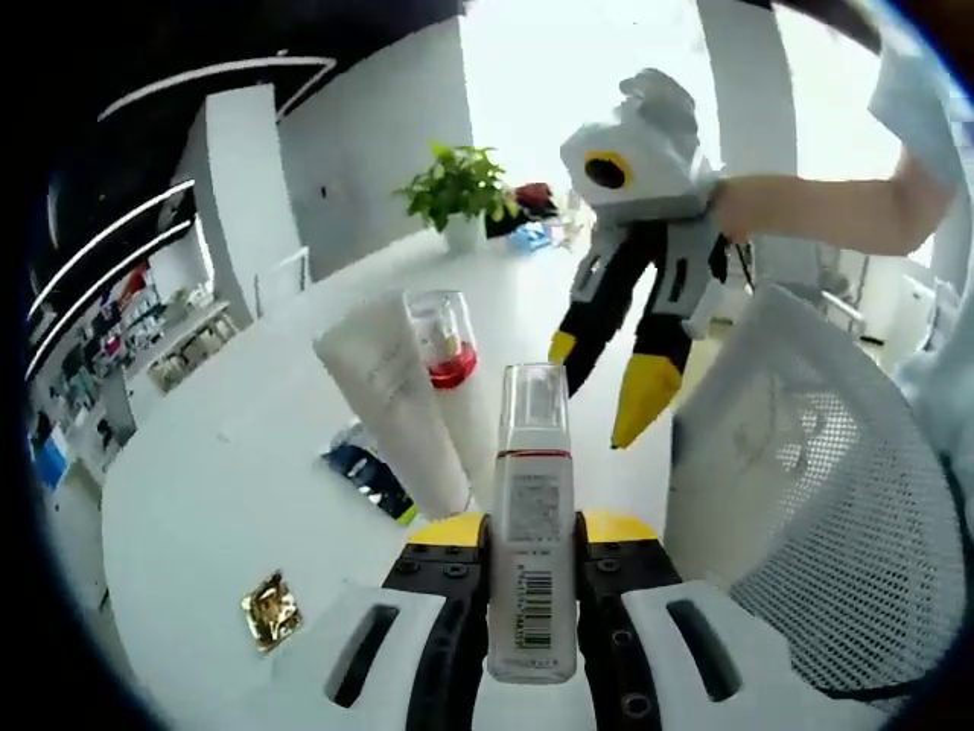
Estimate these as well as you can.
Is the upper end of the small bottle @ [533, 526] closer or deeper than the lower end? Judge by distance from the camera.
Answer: deeper
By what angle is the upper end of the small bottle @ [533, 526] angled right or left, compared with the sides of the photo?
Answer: right by 1°
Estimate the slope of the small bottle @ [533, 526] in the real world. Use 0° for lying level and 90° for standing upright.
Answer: 16°
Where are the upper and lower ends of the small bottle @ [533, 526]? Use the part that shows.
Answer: [535, 364] and [529, 683]
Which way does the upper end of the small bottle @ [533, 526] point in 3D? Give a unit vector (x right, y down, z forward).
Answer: x=0.09, y=-0.77, z=0.63
